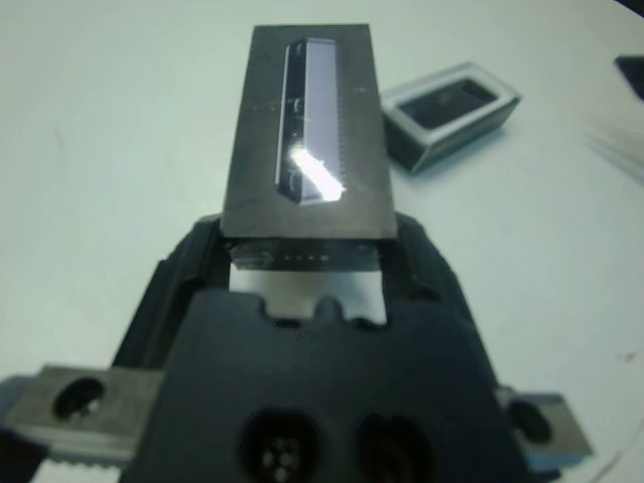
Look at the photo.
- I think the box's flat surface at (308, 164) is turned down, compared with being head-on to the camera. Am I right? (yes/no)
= No.
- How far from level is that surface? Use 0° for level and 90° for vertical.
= 11 degrees.
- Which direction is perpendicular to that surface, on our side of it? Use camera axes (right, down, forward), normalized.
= [0.02, -0.43, -0.90]
